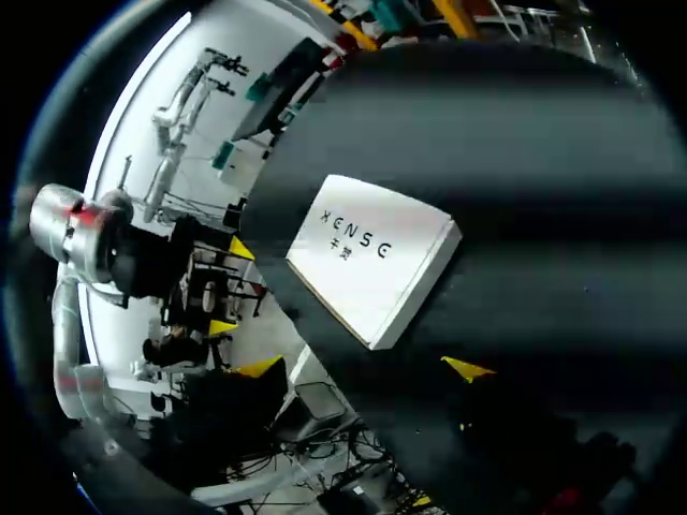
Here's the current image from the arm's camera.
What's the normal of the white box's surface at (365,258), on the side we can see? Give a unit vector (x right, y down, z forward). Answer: (-0.66, -0.26, -0.70)
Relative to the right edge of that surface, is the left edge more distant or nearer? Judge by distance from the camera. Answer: more distant
